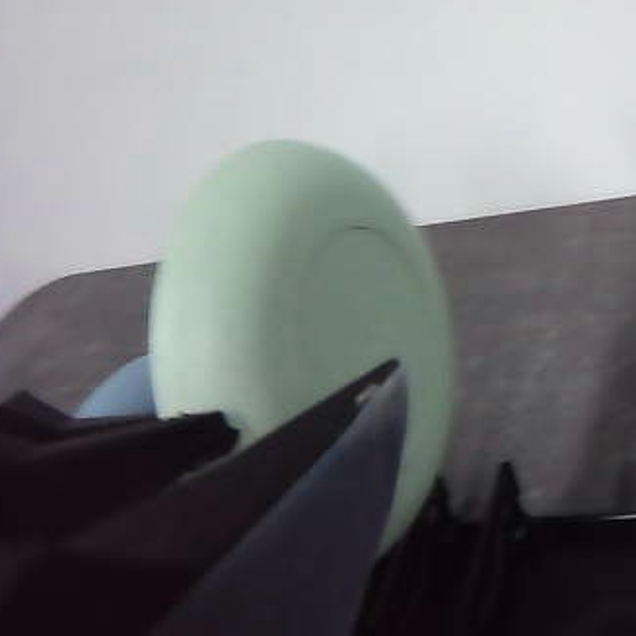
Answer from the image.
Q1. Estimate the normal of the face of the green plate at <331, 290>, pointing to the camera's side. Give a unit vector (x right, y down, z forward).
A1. x=0.80, y=-0.12, z=-0.59

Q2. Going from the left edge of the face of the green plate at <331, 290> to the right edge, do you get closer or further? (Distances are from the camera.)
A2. further

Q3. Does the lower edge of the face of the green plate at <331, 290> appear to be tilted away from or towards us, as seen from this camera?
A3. towards

